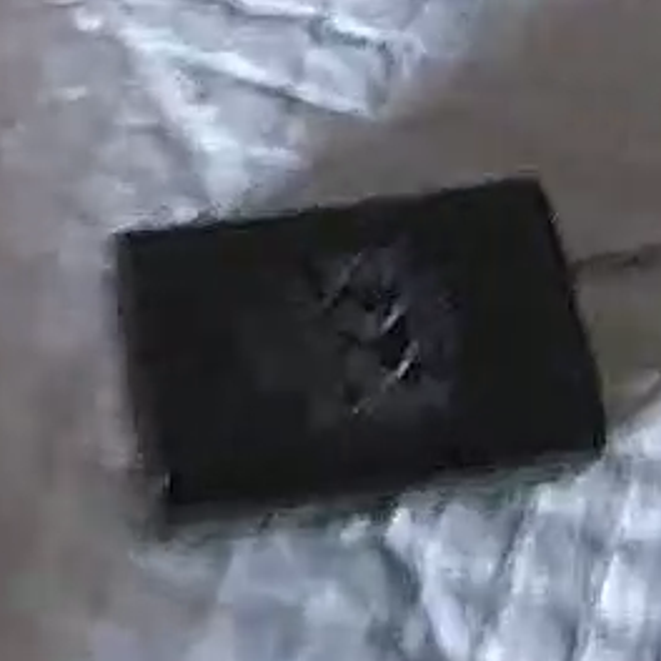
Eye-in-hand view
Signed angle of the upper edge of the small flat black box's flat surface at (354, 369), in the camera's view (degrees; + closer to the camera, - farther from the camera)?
-14

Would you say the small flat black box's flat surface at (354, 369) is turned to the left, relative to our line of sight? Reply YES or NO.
NO

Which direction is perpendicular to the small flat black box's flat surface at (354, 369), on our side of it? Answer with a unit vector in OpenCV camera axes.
[0.16, -0.27, -0.95]

